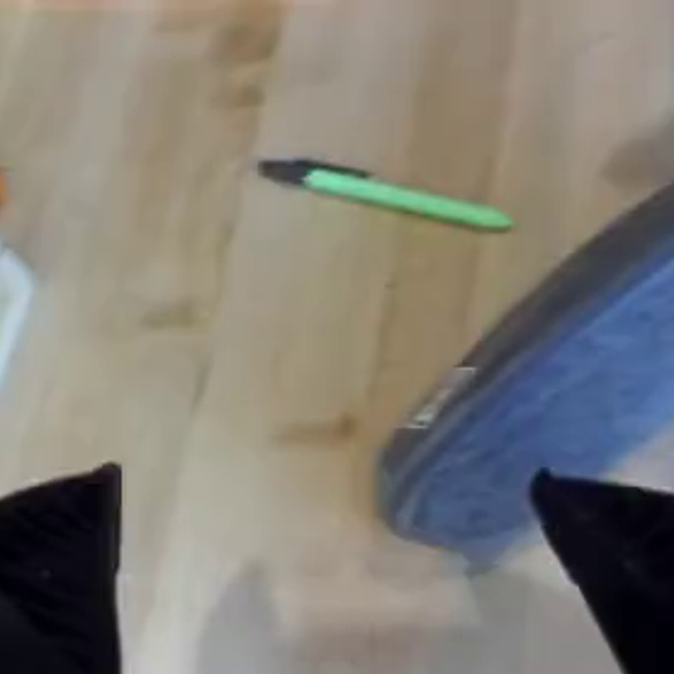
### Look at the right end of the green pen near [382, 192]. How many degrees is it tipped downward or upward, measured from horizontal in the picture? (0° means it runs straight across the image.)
down by 14 deg

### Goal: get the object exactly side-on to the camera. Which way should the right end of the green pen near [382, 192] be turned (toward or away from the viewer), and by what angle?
turn it away from the viewer by 15 deg

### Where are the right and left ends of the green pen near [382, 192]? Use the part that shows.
[511, 225] and [259, 161]

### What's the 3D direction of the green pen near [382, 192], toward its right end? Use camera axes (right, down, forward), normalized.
x=0.92, y=0.32, z=-0.24

